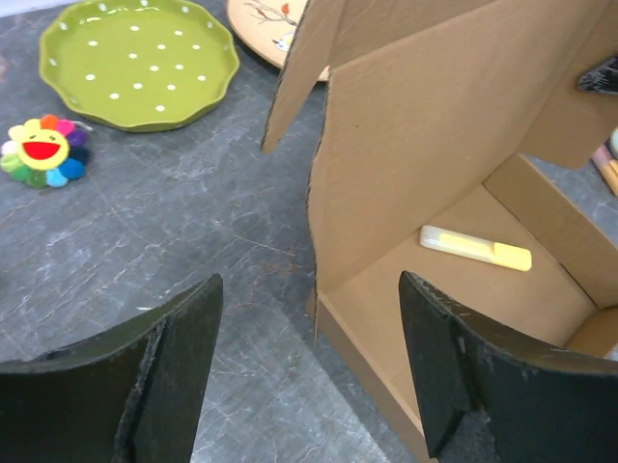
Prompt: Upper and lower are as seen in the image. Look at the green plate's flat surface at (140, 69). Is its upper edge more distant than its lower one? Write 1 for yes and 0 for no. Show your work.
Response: Normal (right, down, forward): (0.18, -0.40, -0.90)
Result: 1

